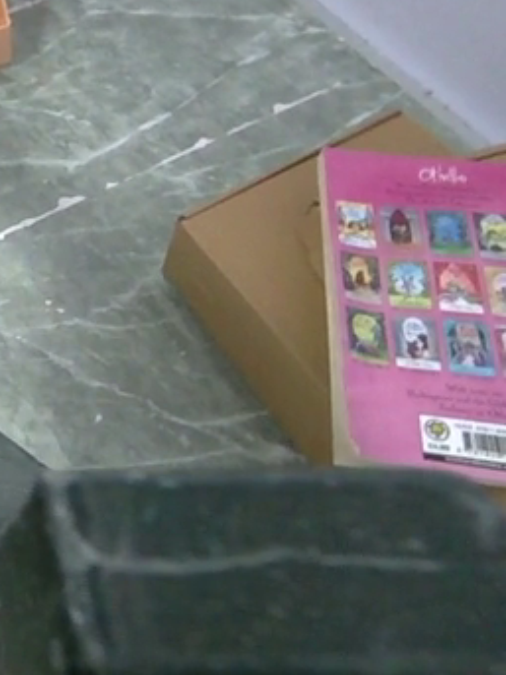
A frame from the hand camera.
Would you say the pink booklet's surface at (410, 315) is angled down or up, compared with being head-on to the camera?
Up.
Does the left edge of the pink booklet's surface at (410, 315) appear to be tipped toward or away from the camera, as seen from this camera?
Toward.
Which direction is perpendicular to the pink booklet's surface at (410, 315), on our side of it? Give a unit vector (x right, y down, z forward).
[0.24, -0.46, -0.85]
